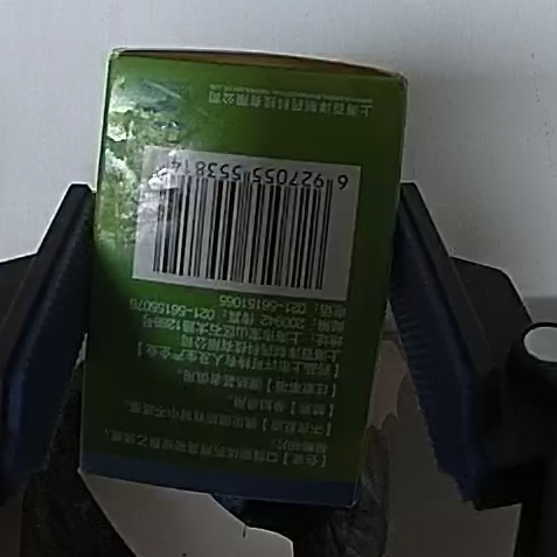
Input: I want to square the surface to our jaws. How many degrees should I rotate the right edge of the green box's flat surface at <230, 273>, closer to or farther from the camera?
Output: turn it farther from the camera by 3°
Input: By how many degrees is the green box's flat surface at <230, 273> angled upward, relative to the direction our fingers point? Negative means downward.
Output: 24
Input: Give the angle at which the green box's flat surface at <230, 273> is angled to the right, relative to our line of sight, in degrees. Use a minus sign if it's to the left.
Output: -5
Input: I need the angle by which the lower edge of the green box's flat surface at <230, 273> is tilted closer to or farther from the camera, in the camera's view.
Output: farther by 10°
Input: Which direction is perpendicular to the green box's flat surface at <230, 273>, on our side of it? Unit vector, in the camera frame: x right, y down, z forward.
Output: x=-0.02, y=0.18, z=-0.98
